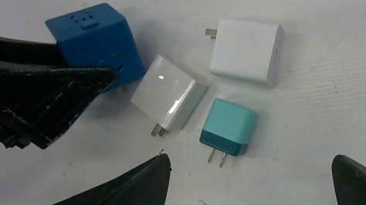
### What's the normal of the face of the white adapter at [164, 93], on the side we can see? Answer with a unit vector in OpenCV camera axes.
x=-0.51, y=-0.12, z=-0.85

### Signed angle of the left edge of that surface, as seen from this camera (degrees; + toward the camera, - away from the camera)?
-34

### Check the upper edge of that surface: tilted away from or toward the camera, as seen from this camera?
Away

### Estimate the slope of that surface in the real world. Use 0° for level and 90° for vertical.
2 degrees

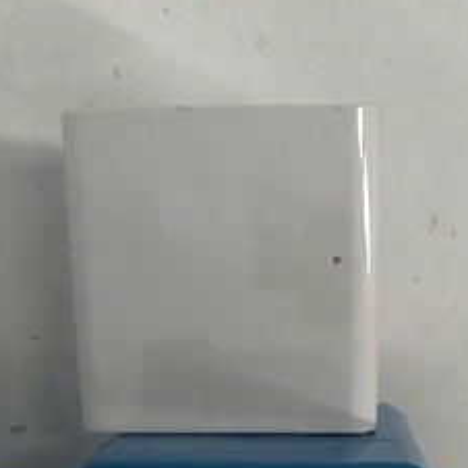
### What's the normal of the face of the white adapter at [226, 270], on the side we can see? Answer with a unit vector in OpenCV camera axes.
x=-0.02, y=-0.07, z=-1.00

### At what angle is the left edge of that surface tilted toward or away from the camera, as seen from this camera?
2 degrees away

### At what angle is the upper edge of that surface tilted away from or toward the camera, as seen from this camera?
1 degree away

